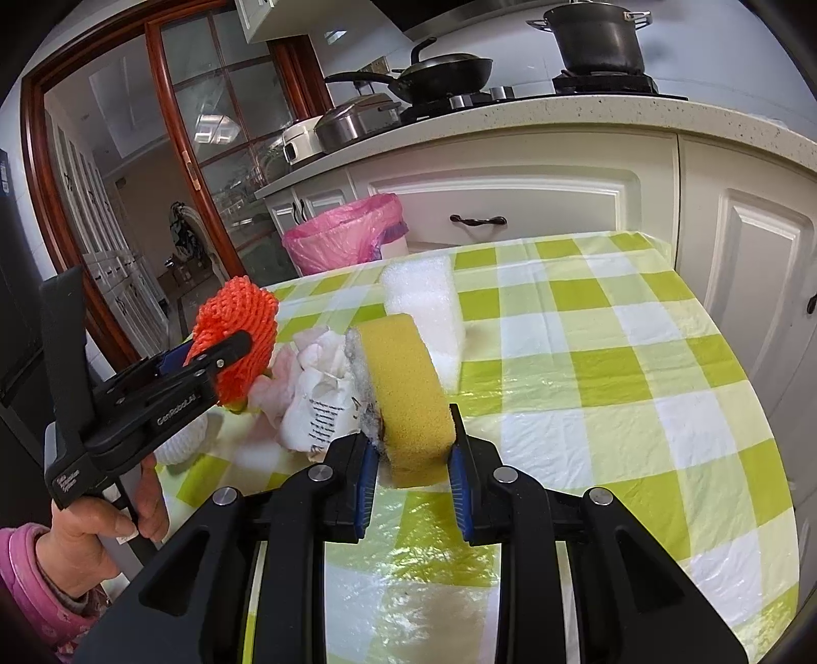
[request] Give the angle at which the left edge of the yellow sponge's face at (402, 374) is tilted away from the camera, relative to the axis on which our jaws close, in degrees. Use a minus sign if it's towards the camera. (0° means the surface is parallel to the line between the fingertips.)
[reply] 0
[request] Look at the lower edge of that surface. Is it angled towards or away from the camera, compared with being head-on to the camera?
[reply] towards the camera
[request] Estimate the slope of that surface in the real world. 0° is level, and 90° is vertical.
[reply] 20 degrees
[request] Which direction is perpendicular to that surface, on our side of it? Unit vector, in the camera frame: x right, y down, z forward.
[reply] x=0.00, y=-0.68, z=-0.73
